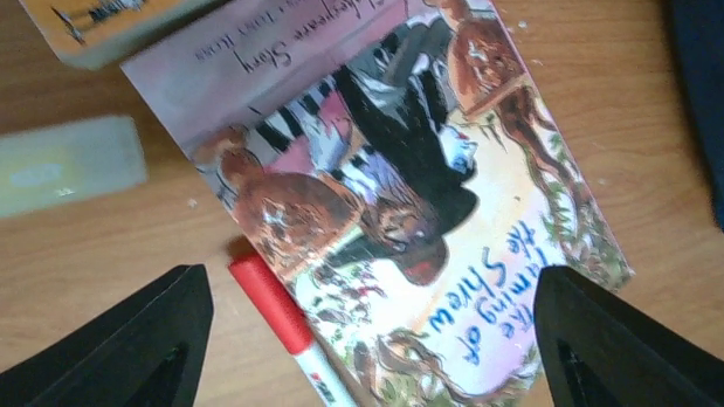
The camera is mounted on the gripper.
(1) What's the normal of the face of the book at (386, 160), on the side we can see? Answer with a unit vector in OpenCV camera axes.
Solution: [0.40, 0.17, -0.90]
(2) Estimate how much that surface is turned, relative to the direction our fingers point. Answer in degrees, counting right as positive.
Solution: 27
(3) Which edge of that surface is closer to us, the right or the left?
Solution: left
